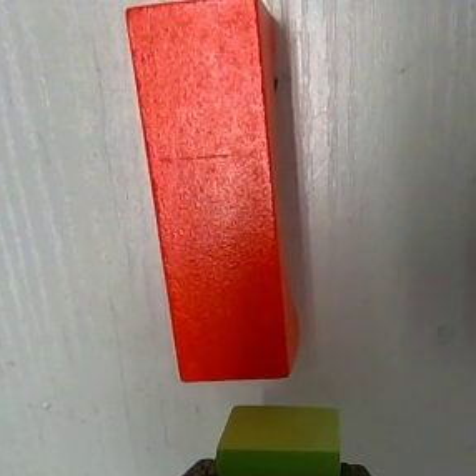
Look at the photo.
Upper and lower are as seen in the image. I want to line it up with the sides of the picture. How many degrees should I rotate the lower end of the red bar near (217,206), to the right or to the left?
turn it left by 7 deg
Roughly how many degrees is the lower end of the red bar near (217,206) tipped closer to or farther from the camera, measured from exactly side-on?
farther by 5 deg
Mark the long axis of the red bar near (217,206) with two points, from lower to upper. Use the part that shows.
(240,382) and (191,1)
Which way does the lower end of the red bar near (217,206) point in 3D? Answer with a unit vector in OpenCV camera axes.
(0.11, 0.99, 0.12)
